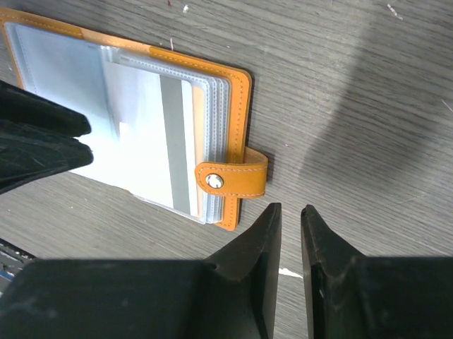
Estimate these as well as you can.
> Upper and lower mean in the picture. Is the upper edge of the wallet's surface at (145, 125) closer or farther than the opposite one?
closer
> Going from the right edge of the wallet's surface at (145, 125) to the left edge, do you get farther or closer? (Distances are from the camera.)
farther
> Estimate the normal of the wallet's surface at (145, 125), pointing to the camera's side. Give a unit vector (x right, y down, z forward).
[-0.52, 0.43, -0.74]
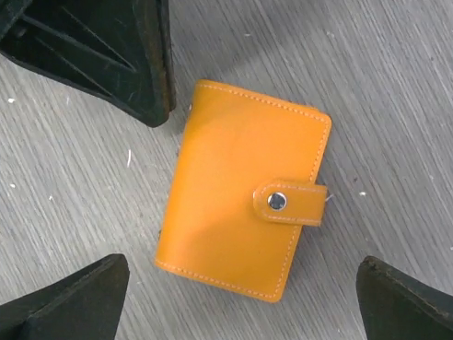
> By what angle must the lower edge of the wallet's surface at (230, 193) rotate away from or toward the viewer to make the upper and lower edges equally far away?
turn it 4 deg away from the viewer
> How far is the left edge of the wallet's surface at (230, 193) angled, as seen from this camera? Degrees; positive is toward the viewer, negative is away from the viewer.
-3
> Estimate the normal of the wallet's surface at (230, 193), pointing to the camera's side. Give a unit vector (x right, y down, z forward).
[-0.05, -0.12, -0.99]
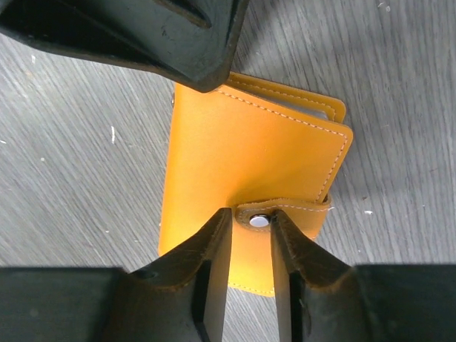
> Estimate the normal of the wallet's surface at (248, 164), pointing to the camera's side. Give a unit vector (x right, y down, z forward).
[-0.21, 0.44, -0.87]
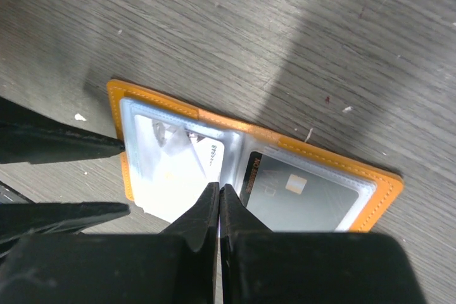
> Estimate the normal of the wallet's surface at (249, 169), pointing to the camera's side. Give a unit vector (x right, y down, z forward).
[-0.37, 0.52, -0.77]
